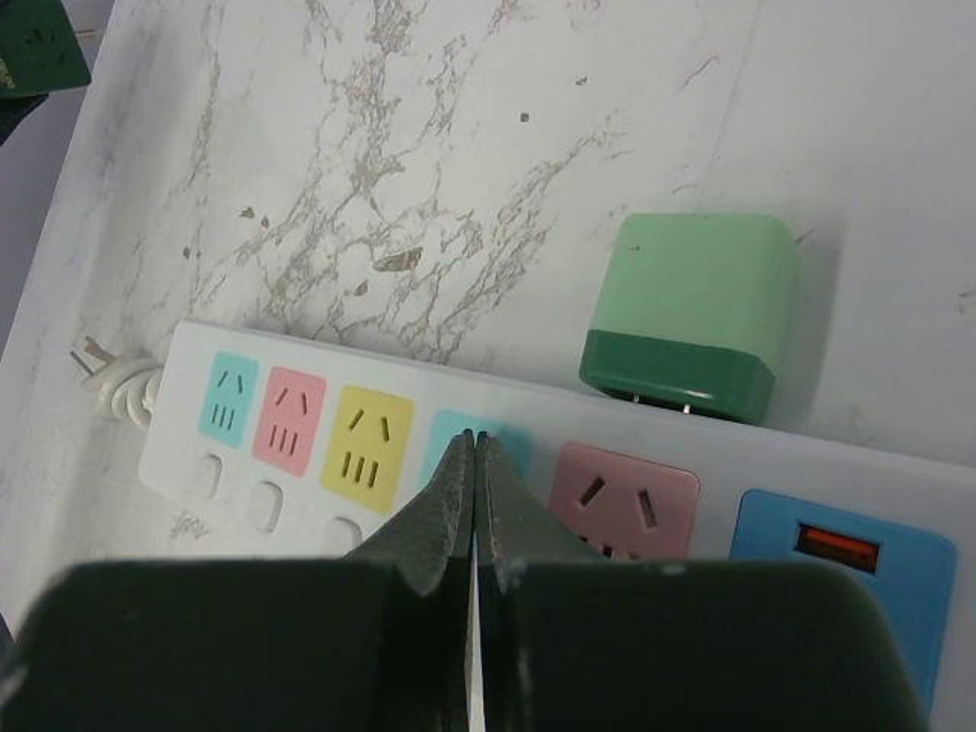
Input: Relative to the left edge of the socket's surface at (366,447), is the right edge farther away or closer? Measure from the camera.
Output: closer
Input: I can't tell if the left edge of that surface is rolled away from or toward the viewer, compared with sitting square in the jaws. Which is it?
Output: away
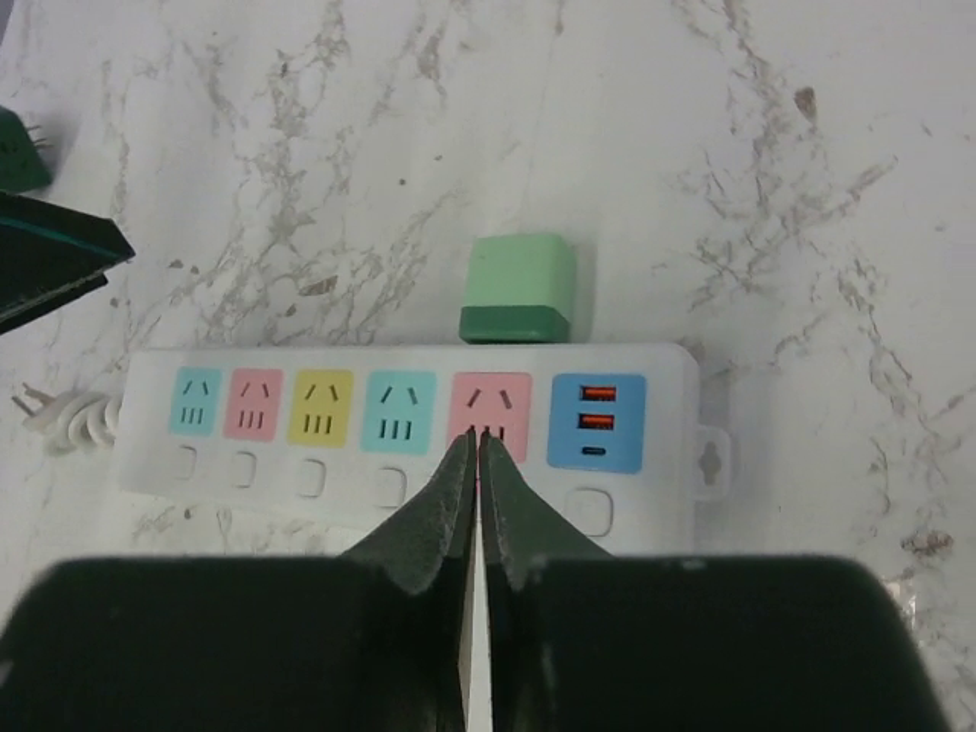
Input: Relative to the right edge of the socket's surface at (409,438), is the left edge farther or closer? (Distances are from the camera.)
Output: farther
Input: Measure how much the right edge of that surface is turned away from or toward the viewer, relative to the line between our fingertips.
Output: 26° toward
